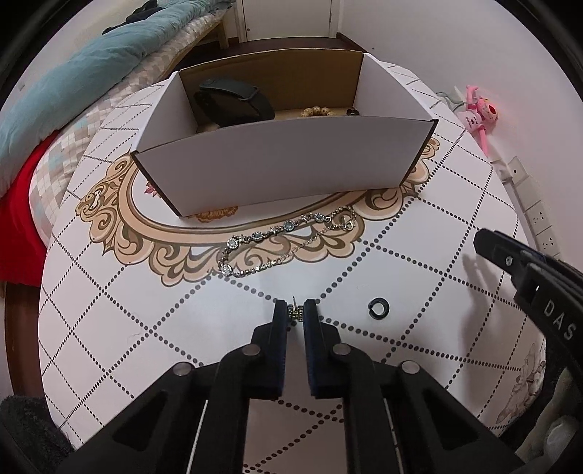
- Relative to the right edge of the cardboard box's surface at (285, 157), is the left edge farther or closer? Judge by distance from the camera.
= closer
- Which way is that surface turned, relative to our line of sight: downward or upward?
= down
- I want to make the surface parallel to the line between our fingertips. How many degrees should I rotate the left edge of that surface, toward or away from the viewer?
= turn it away from the viewer by 9 degrees
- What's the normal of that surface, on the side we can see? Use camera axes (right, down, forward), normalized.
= [0.16, 0.90, -0.41]
